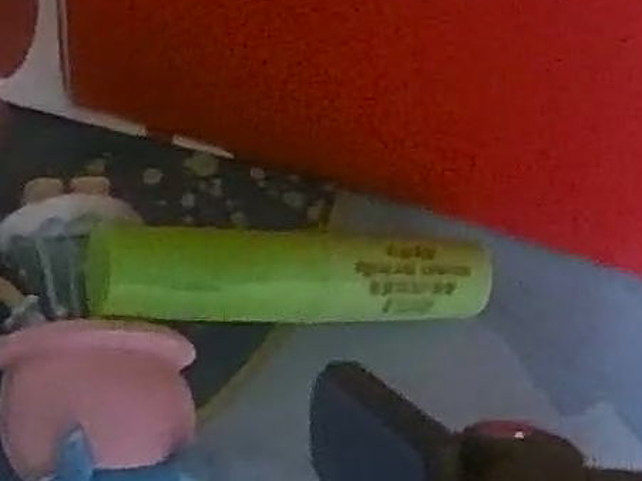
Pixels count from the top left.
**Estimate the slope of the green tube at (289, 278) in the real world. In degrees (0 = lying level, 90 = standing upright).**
15°

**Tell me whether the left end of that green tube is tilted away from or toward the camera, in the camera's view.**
toward

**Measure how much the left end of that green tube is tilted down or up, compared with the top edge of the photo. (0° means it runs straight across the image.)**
up by 1°

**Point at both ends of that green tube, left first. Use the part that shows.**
(85, 273) and (491, 278)

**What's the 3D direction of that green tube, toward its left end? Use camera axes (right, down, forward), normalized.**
(-0.88, -0.03, -0.47)

